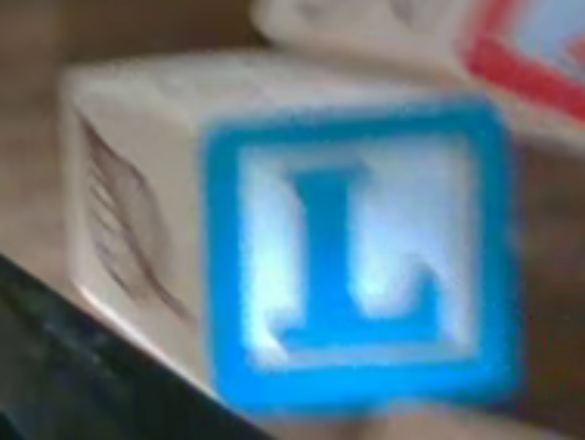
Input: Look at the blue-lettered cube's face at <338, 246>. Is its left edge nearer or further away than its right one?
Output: nearer
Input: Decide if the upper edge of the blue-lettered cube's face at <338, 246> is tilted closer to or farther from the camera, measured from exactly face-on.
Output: closer
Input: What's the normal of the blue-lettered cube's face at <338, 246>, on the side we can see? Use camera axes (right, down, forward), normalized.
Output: (0.56, 0.24, -0.79)
